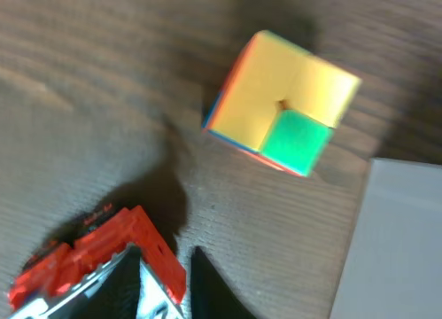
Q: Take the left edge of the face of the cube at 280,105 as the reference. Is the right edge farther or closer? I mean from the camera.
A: farther
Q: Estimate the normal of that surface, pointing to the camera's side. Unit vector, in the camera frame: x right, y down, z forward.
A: [0.17, 0.11, -0.98]
